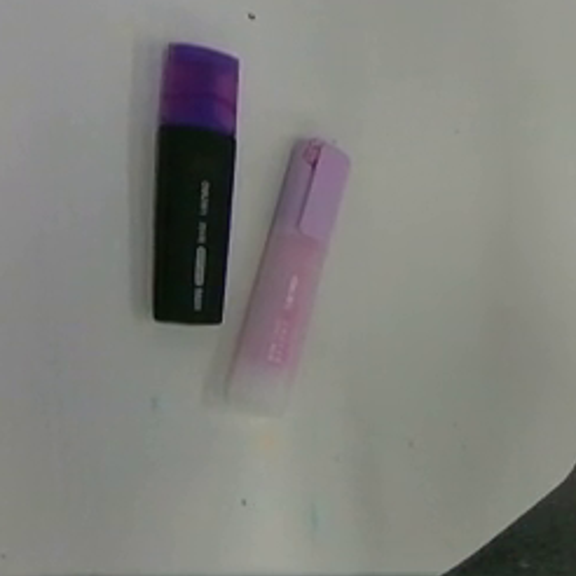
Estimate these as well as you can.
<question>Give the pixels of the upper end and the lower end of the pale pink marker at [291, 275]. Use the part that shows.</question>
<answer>[328, 143] and [253, 411]</answer>
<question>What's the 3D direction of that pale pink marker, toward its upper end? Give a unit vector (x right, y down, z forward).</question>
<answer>x=0.25, y=-0.94, z=0.24</answer>
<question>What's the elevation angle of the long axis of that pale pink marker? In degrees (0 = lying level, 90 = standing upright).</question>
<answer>3 deg</answer>
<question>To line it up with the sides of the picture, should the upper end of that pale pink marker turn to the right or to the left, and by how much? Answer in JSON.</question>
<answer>{"turn": "left", "degrees": 16}</answer>
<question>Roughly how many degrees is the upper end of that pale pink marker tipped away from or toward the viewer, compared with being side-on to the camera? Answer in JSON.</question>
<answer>{"direction": "away", "degrees": 15}</answer>
